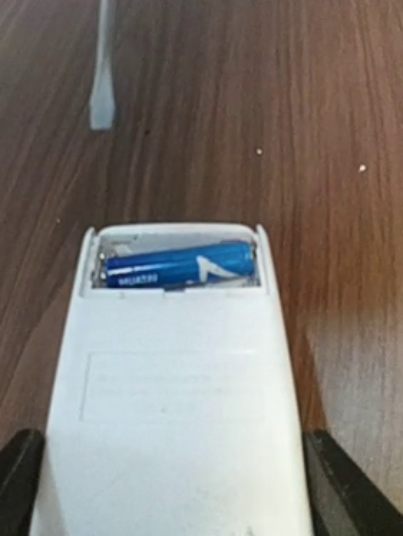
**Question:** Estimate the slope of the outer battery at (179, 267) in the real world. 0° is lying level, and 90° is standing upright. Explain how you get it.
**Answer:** Ends: right (254, 259); left (104, 274)
Axis, left to right (right, down, forward): [0.99, -0.10, 0.12]
Up: [-0.33, -0.42, -0.84]
Result: 23 degrees.

